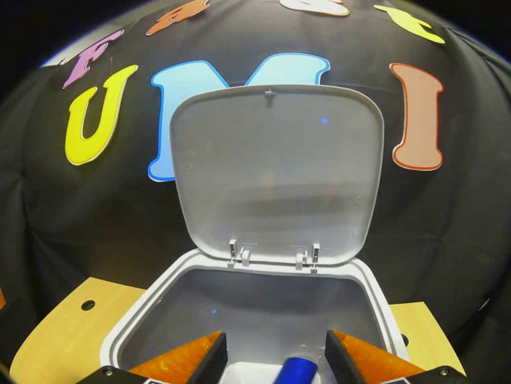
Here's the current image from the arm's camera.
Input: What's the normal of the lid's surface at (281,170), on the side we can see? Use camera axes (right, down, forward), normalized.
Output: x=-0.21, y=0.30, z=-0.93
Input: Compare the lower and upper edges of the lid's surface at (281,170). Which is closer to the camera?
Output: Upper
